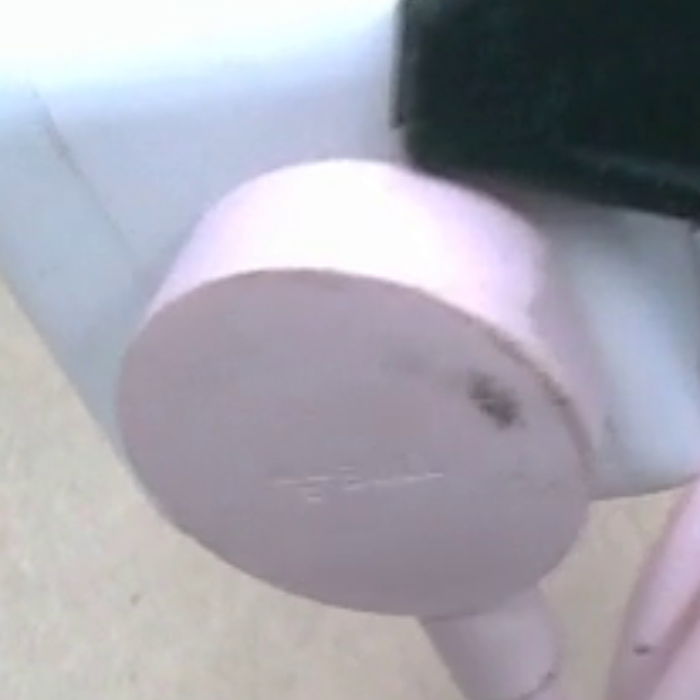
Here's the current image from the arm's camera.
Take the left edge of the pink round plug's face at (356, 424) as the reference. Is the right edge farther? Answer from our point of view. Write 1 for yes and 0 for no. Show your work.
Normal (right, down, forward): [-0.30, 0.58, -0.76]
Result: 0
